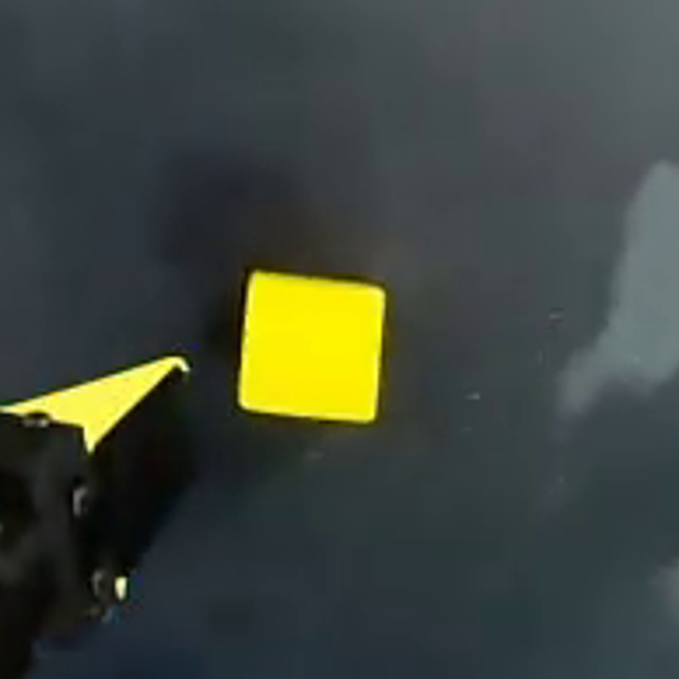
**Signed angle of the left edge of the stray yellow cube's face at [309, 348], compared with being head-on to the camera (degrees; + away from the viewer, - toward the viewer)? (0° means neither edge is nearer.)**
-2

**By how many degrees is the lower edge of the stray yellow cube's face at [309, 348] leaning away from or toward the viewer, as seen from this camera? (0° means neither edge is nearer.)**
2° away

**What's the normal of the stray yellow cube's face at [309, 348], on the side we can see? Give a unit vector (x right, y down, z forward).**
[0.08, 0.02, -1.00]

